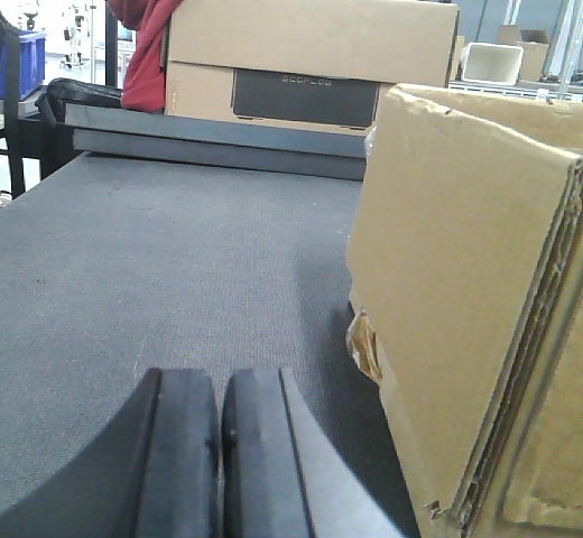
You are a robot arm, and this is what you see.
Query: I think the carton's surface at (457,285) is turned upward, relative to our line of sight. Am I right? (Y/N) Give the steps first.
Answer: Normal (right, down, forward): x=-0.99, y=-0.11, z=-0.09
Result: Y
